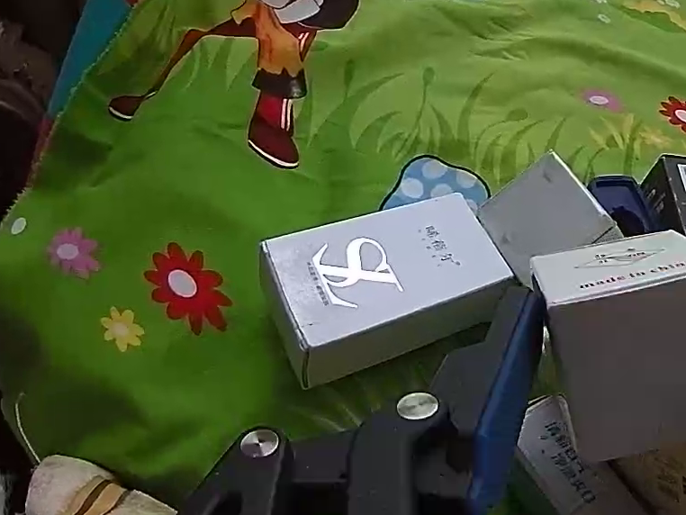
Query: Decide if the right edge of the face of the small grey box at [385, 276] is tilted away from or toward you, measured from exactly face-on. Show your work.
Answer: Normal (right, down, forward): (0.12, -0.54, -0.83)
Result: away from me
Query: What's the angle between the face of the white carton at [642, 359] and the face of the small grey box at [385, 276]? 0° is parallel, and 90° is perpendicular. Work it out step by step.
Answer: Normal (right, down, forward): (-0.33, 0.25, -0.91)
Other normal: (0.12, -0.54, -0.83)
Result: 55 degrees
